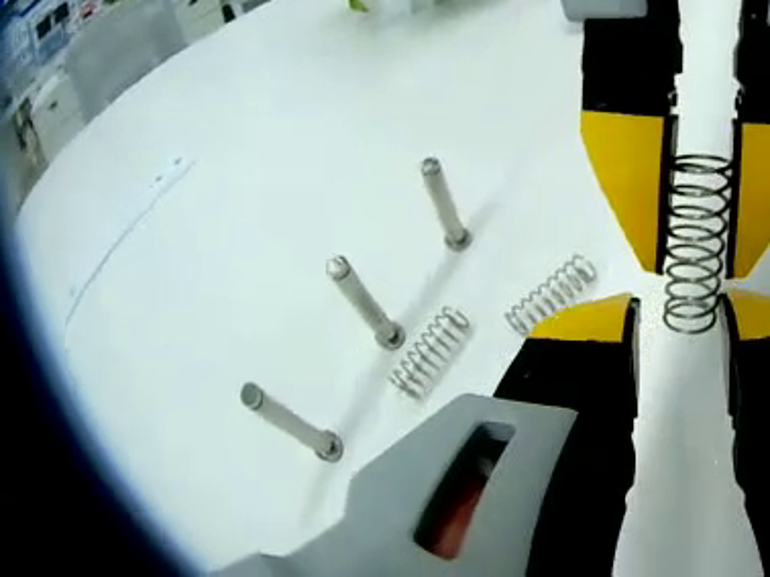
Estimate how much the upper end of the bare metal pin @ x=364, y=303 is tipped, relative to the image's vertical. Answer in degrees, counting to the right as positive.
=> -37
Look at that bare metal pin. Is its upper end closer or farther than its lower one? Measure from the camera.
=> Closer
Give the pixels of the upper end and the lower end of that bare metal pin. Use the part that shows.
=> x=332, y=258 and x=399, y=346
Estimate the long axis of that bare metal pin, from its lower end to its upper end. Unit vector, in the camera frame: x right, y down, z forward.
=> (-0.39, -0.57, -0.72)
